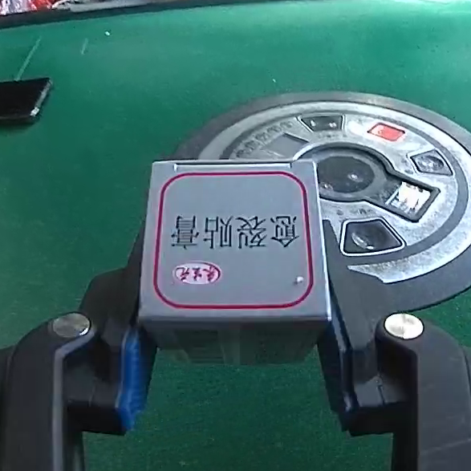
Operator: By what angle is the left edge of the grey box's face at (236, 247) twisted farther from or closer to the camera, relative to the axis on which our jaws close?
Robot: Farther by 3°.
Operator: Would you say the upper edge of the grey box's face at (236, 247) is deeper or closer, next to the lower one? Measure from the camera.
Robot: Deeper.
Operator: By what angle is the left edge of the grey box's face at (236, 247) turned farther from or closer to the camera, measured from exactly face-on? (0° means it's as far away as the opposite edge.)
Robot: Farther by 2°.
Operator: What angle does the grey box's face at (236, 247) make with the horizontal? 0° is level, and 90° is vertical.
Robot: 20°.
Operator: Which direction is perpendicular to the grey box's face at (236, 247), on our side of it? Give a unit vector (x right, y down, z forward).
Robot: (-0.04, -0.45, -0.89)
